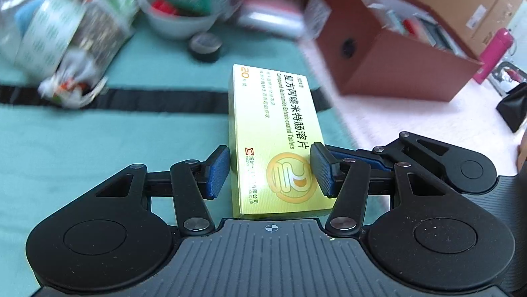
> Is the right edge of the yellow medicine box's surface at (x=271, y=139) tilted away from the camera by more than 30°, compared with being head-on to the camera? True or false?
False
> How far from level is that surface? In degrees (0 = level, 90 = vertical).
4°
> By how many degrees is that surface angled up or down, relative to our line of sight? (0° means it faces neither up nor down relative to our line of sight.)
Up by 30°
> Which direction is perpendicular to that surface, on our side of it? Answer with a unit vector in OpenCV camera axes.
x=0.28, y=-0.44, z=-0.85
